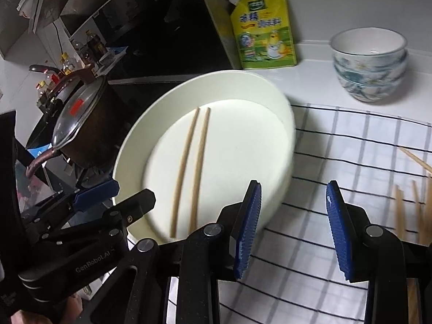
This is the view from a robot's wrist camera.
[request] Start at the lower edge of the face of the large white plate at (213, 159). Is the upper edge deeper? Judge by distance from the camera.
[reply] Yes
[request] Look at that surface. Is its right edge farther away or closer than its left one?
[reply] Closer
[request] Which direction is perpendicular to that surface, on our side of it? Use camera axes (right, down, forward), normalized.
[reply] (-0.44, -0.50, -0.75)
